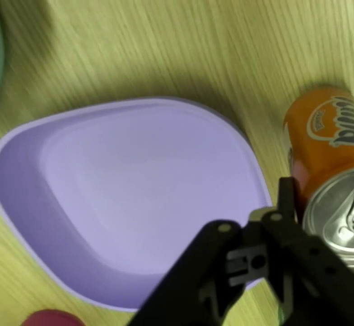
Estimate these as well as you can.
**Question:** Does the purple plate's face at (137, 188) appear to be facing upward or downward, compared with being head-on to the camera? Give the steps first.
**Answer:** Normal (right, down, forward): [-0.21, 0.51, -0.84]
Result: down

